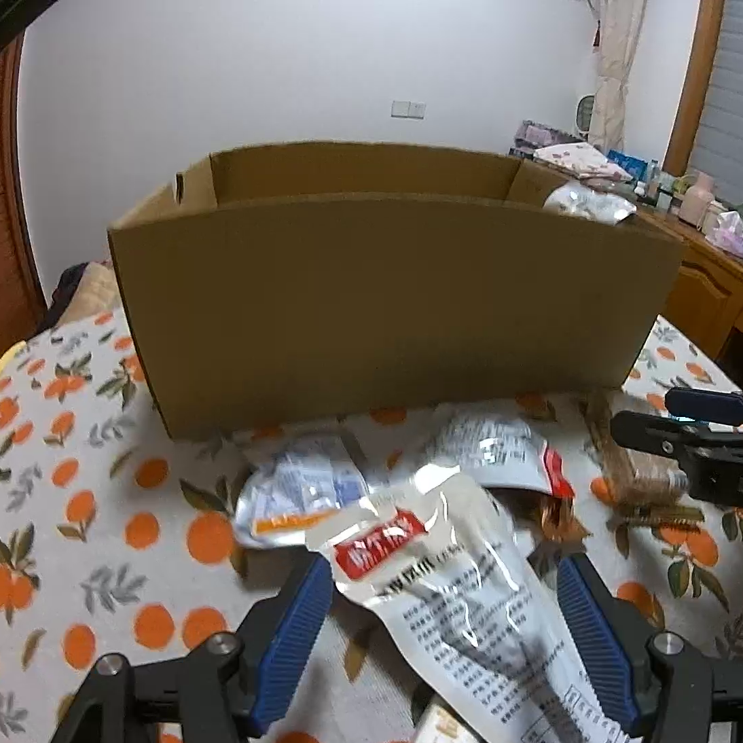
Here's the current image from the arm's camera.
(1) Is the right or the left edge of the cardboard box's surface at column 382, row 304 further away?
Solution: Right.
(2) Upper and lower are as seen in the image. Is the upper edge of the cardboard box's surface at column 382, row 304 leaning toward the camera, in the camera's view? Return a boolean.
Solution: True
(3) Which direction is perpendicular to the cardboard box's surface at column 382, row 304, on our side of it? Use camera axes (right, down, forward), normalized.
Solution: (0.20, 0.63, -0.75)
